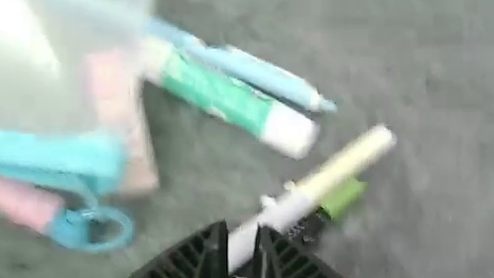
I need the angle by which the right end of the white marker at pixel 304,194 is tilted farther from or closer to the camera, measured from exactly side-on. farther by 28 degrees
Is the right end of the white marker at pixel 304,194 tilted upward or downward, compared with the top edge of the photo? up
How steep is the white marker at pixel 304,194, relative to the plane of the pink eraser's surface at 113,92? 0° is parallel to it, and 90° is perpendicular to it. 0 degrees
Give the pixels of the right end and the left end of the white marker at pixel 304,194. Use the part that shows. 391,132 and 218,257
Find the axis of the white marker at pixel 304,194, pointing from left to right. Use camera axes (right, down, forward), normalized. (0.78, -0.47, 0.41)
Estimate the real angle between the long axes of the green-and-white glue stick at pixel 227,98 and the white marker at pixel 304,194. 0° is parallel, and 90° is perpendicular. 60 degrees
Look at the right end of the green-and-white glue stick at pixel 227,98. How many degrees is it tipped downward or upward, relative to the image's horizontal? down by 29 degrees
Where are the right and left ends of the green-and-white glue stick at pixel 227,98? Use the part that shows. 312,145 and 137,48
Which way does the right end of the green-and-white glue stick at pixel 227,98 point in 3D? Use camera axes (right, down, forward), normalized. (0.88, 0.47, 0.10)
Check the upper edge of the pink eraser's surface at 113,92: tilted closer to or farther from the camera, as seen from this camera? farther
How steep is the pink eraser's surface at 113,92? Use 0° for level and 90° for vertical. 1 degree
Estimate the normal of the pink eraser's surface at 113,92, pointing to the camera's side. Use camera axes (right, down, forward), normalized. (0.28, -0.32, -0.90)
